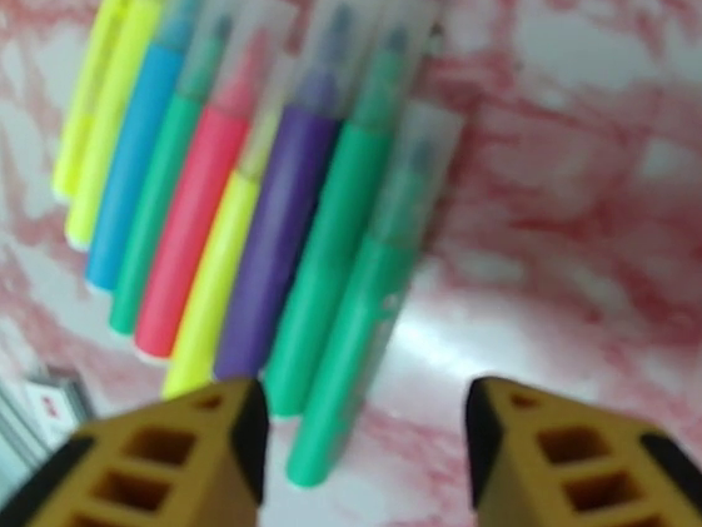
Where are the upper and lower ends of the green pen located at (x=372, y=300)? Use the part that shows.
(x=438, y=106) and (x=302, y=486)

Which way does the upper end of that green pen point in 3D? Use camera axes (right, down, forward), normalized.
[0.29, -0.88, -0.36]

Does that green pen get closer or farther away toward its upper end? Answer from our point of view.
closer

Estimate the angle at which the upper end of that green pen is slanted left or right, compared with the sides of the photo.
20 degrees right

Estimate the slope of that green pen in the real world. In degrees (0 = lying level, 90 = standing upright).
1 degree

